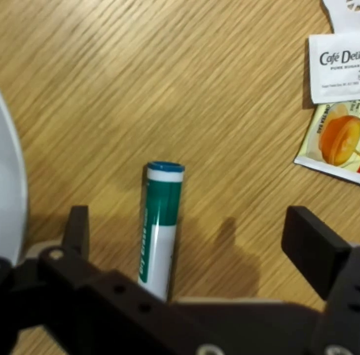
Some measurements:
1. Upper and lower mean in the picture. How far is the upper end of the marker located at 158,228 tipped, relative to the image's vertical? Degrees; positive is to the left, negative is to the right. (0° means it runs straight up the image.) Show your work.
Ends: upper 164,161; lower 152,299
Result: -5
